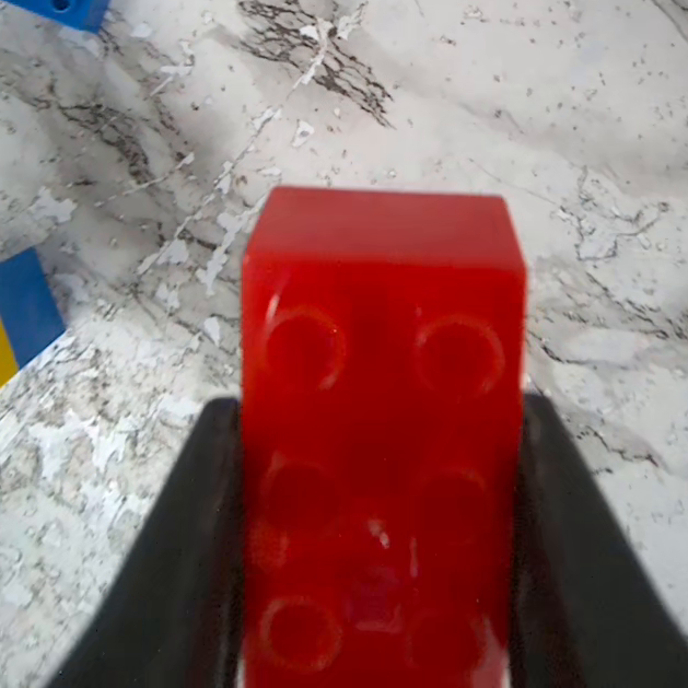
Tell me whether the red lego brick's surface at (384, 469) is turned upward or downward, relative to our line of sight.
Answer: Down.
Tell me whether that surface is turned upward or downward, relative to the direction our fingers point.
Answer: Up.
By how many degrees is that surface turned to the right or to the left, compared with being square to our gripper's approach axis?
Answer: Left by 1°.
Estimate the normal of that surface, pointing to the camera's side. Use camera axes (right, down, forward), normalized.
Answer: (-0.04, 0.43, -0.90)
